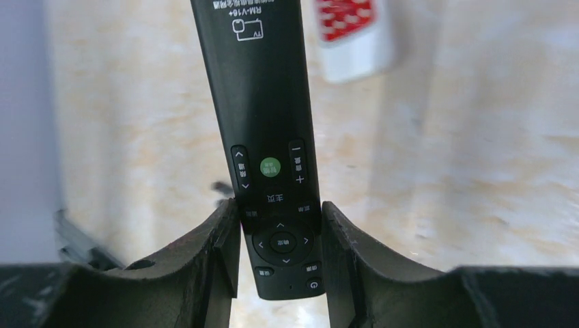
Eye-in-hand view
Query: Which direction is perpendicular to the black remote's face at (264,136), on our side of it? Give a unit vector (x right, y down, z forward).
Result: [-0.01, 0.37, -0.93]
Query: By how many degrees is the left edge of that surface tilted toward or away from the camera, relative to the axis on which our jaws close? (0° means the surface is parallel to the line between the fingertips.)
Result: away by 1 degree
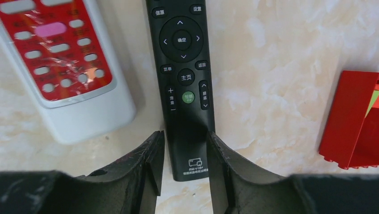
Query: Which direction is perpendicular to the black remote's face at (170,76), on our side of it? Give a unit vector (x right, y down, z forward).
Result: [0.19, 0.23, -0.95]
